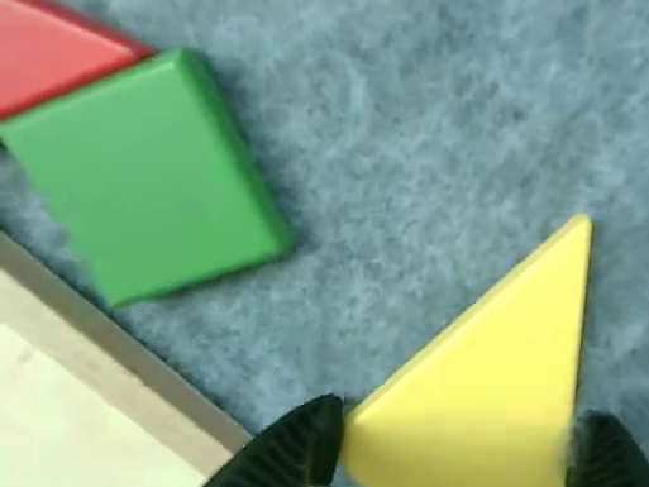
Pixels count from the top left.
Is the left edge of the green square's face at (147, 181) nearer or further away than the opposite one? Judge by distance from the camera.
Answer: Further away.
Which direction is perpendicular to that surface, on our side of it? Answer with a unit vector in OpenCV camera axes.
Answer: (-0.18, 0.32, -0.93)
